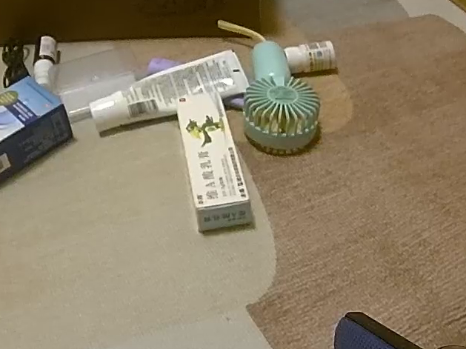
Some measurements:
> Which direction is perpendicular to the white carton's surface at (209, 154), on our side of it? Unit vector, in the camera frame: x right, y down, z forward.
x=-0.03, y=-0.68, z=-0.73
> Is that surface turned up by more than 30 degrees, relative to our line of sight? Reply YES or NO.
YES
